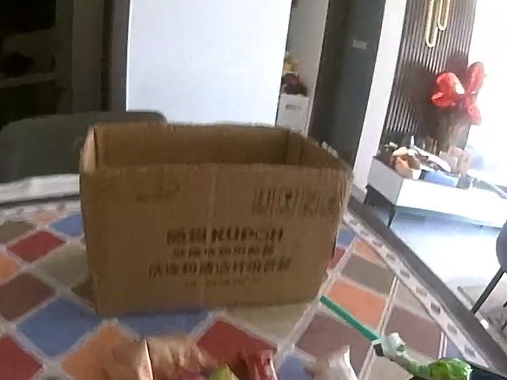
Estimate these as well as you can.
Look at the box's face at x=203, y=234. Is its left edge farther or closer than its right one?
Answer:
Closer
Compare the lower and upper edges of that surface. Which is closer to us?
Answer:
Upper
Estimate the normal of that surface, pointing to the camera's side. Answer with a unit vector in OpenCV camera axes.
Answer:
(0.29, 0.43, -0.86)
